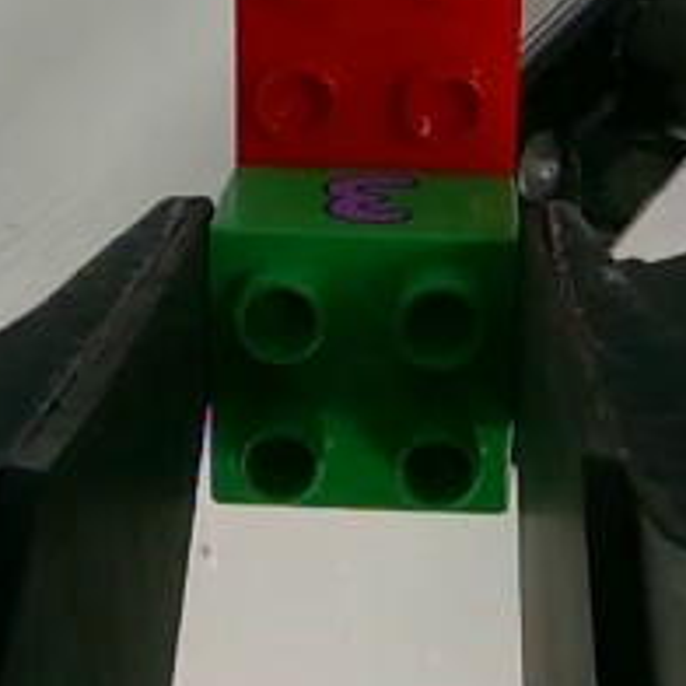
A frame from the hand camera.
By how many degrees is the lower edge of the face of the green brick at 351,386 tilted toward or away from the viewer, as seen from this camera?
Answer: away by 24°
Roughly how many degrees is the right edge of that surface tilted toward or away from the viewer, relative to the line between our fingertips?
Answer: 0°
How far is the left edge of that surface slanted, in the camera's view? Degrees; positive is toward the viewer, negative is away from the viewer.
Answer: -3
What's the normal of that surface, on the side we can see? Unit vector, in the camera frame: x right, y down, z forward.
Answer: x=-0.05, y=0.38, z=-0.92
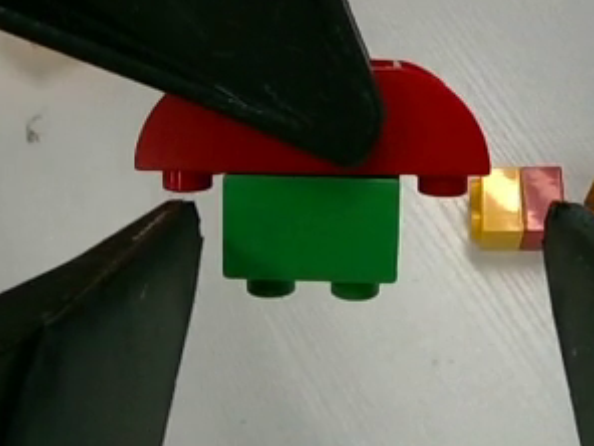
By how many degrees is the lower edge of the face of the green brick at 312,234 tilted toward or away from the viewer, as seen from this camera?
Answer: away by 13°
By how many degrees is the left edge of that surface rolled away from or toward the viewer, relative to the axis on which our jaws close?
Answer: 0°
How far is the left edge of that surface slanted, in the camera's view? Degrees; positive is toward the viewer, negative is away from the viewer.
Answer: -5
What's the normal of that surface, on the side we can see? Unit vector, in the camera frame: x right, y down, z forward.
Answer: x=-0.11, y=0.22, z=-0.97
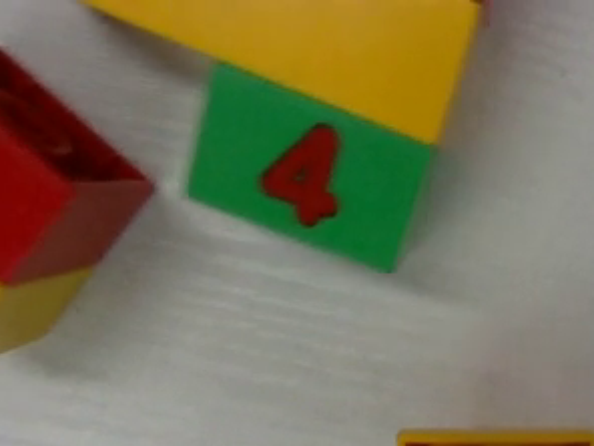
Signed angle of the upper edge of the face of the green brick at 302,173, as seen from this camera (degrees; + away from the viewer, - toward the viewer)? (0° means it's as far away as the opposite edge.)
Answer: -3
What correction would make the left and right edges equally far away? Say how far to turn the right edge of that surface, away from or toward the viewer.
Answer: turn it away from the viewer by 12°
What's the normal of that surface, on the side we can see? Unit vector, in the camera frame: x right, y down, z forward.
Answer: x=-0.21, y=0.10, z=-0.97
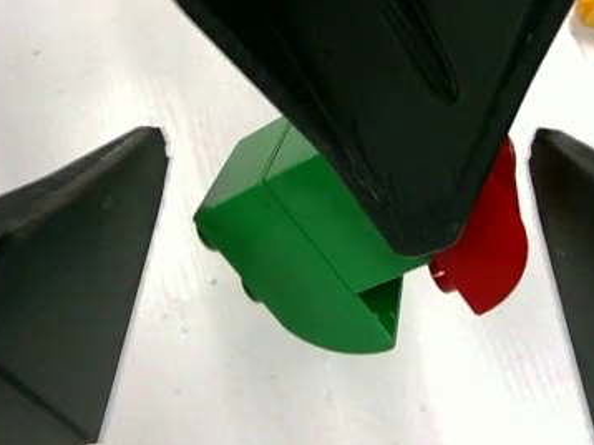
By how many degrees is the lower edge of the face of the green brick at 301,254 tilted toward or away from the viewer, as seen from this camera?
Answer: away by 37°
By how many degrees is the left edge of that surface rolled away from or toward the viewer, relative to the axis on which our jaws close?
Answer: away by 9°
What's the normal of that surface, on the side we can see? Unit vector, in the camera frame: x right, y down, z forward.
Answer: x=-0.23, y=0.55, z=-0.80
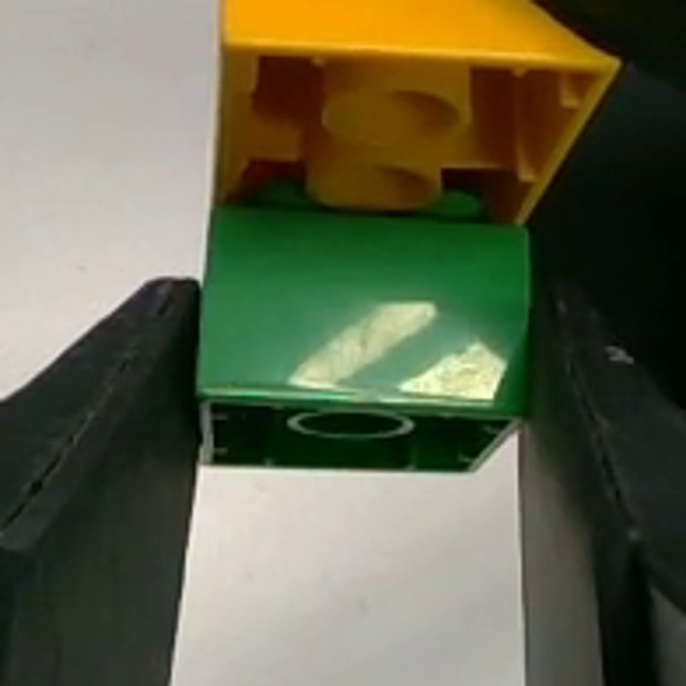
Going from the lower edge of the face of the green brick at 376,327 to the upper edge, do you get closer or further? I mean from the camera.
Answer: further
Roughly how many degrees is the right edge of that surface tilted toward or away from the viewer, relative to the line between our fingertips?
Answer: away by 5°
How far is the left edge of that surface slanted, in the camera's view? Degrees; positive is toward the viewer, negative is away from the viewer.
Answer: 4
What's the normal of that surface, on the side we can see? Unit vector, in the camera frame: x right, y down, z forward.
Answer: x=0.05, y=-0.19, z=-0.98
